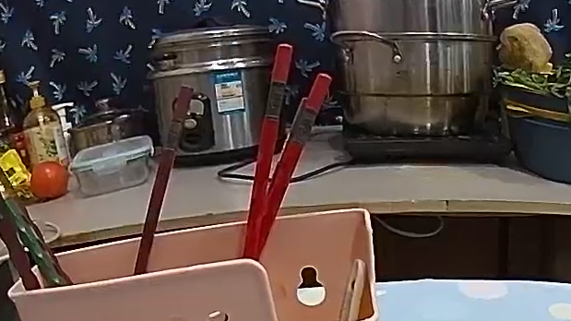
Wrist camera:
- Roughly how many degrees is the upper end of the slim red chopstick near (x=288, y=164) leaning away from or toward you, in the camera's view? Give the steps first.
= Ends: upper (x=323, y=73); lower (x=254, y=257)
Axis, lower to upper (right, down, forward): x=0.34, y=-0.94, z=0.05
Result: Away by 3 degrees.
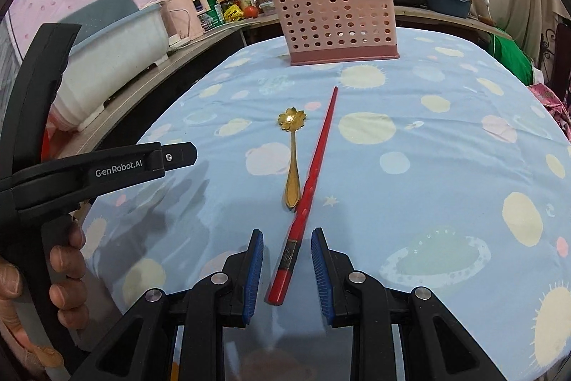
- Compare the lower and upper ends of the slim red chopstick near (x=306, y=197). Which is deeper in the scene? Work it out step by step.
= Ends: upper (x=336, y=86); lower (x=273, y=305)
Axis, lower to upper (right, down, forward): x=0.28, y=-0.78, z=0.56
Result: Upper.
